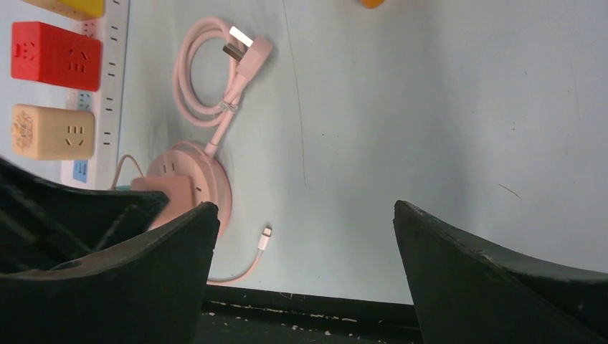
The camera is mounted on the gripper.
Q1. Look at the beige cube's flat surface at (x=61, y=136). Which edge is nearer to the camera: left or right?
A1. Left.

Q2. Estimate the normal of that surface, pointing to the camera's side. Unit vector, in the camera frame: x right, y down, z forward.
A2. [0.88, 0.17, -0.44]

